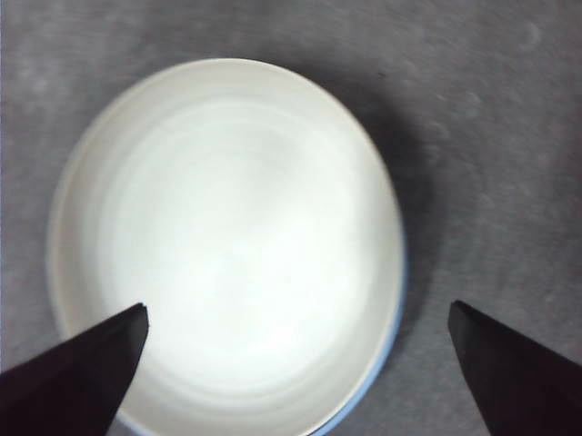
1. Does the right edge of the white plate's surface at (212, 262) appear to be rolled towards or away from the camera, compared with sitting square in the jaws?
Towards the camera.
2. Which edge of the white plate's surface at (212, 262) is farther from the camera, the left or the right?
The left edge.
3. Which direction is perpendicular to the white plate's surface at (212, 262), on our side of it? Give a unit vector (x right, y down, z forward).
[-0.30, -0.06, -0.95]
